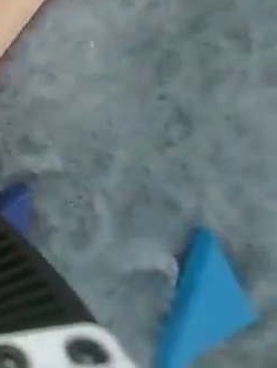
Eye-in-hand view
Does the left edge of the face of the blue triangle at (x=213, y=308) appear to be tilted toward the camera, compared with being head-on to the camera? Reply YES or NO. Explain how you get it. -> Normal (right, down, forward): (0.43, 0.28, -0.85)
Result: YES
